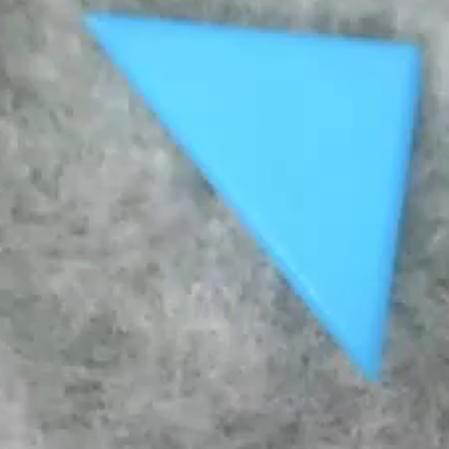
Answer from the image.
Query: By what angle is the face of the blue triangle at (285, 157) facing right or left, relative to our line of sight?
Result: left by 1°
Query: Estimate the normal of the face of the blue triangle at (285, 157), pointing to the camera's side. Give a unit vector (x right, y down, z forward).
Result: (-0.09, 0.01, -1.00)
